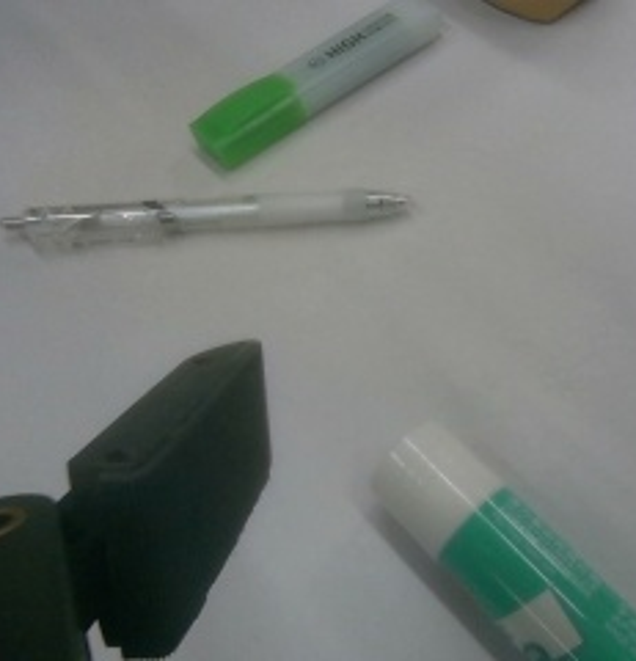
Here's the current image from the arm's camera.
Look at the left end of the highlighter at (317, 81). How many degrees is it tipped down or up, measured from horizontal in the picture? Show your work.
Ends: left (198, 148); right (438, 14)
Result: Down by 29 degrees
